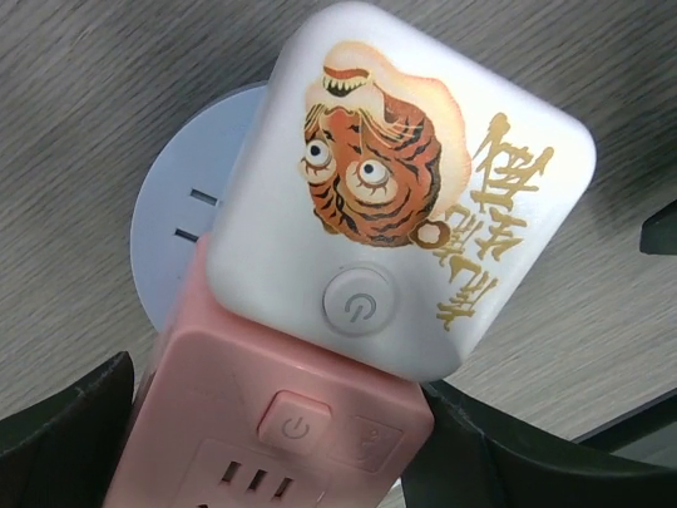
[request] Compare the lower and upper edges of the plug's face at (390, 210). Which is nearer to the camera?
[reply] Upper.
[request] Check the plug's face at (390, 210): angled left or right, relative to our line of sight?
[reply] Right.
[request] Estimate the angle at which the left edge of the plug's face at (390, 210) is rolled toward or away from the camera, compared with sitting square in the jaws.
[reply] 3° toward.
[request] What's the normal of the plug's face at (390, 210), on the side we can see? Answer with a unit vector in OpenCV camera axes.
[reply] (0.18, 0.31, -0.93)
